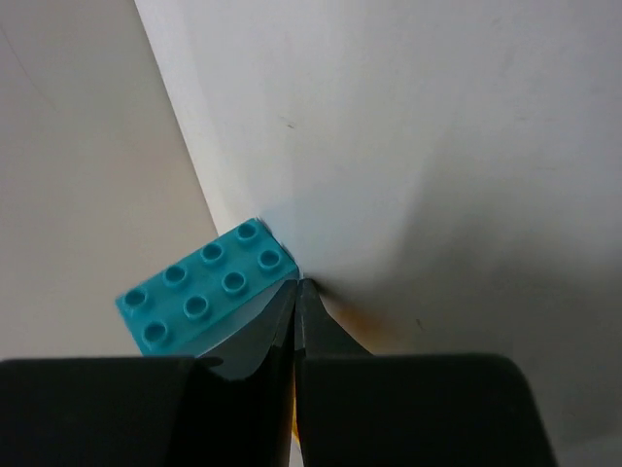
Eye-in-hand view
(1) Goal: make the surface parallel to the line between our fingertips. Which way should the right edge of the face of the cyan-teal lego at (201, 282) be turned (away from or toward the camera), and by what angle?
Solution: turn it toward the camera by 4 degrees
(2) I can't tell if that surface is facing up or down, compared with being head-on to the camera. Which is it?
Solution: up
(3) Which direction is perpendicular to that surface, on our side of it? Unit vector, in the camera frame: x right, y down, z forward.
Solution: (0.05, -0.50, -0.87)
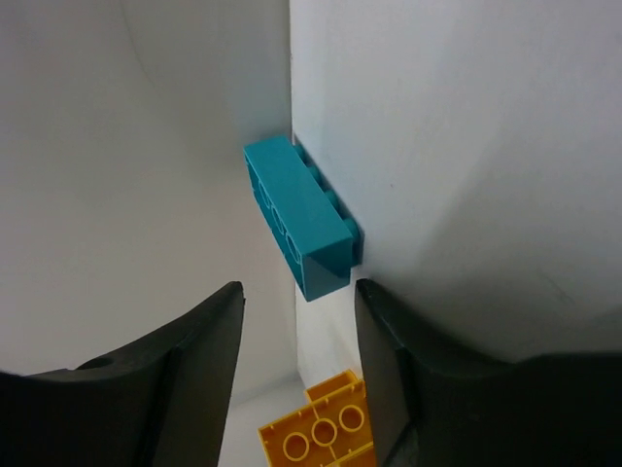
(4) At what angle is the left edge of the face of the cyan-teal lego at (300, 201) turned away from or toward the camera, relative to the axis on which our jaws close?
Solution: away by 1 degree
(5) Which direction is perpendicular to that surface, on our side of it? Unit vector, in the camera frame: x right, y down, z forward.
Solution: (-0.04, -0.62, -0.78)
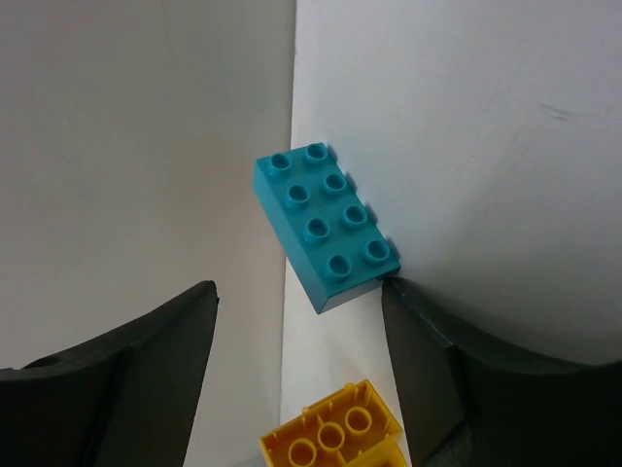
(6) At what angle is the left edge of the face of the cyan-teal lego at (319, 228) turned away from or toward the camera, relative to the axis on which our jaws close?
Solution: toward by 10 degrees
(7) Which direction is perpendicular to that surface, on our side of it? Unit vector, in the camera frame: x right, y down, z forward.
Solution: (0.16, -0.48, -0.86)
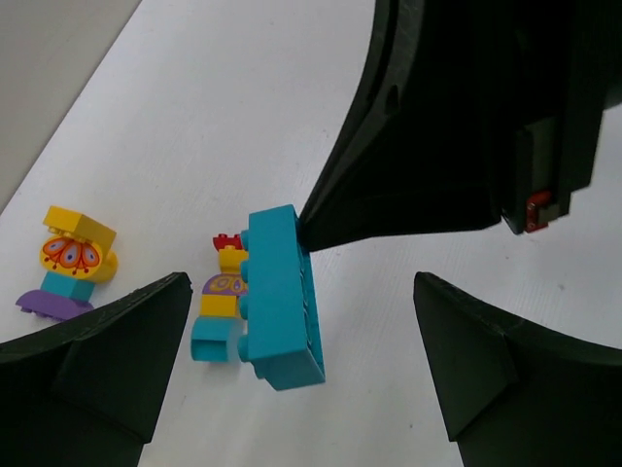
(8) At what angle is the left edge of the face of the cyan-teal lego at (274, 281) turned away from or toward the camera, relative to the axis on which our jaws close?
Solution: away by 11 degrees
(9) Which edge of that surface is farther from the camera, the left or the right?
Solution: left
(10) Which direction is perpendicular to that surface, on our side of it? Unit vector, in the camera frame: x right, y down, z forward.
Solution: (-0.21, -0.65, -0.73)
